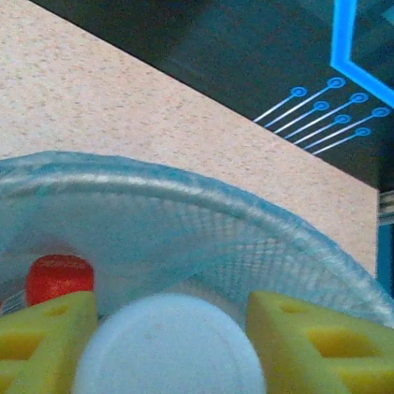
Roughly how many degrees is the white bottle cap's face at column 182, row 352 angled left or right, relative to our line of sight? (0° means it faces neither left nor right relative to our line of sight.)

Right by 9°

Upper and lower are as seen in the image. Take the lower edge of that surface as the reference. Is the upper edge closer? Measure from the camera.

Nope

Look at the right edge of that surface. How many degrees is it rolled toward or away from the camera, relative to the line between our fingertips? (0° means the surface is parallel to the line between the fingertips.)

Away from the camera by 7°

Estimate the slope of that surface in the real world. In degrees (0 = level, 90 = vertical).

29°

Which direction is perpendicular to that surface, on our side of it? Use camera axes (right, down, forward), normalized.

x=0.18, y=-0.60, z=-0.78

